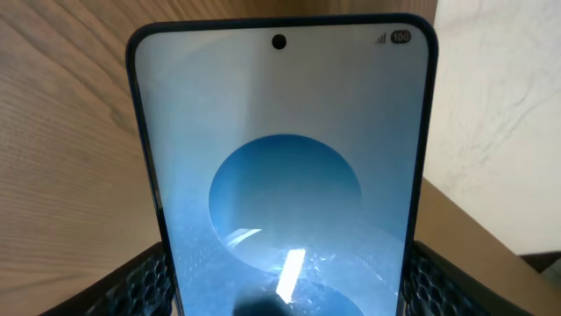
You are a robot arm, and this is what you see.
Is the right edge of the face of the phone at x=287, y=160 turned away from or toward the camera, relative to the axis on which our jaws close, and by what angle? toward by 3 degrees
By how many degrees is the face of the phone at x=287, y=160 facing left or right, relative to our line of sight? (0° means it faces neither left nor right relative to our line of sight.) left by 2 degrees
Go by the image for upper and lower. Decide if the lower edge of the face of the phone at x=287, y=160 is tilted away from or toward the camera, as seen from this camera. away
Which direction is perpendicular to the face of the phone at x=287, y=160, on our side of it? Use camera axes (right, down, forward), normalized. (-0.06, 0.32, -0.94)
